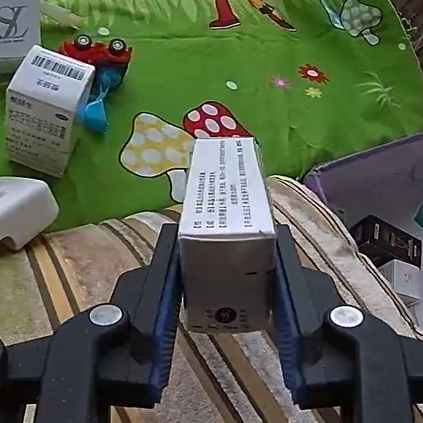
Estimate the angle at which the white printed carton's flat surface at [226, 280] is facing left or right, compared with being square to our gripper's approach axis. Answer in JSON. {"direction": "left", "degrees": 1}
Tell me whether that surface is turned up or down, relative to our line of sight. Down
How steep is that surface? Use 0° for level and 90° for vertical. 54°
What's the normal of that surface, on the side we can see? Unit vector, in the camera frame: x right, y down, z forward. [-0.03, 0.37, -0.93]
